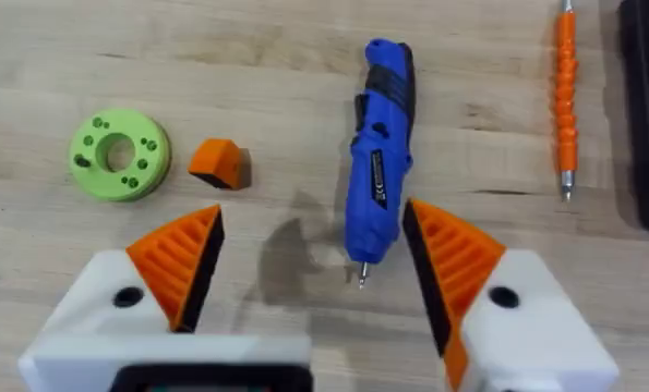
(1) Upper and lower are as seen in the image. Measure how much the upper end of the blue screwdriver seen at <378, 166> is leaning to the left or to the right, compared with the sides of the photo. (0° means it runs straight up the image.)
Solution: To the right by 7°.
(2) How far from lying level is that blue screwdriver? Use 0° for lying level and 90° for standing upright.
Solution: 3°.
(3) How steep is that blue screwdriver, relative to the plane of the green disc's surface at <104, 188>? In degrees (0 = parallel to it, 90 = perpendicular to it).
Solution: 3°.
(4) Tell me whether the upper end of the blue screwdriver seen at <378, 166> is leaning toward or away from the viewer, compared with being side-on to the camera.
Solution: Away from the viewer.
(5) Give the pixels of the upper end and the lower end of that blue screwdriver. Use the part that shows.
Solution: <394, 39> and <363, 288>
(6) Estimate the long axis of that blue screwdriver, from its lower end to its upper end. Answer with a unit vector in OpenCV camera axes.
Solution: x=0.15, y=-0.97, z=0.18
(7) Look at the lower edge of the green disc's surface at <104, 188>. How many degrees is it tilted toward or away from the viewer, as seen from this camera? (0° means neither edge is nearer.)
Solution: Toward the viewer by 10°.
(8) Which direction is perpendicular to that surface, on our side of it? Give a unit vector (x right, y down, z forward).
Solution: x=0.02, y=-0.13, z=-0.99
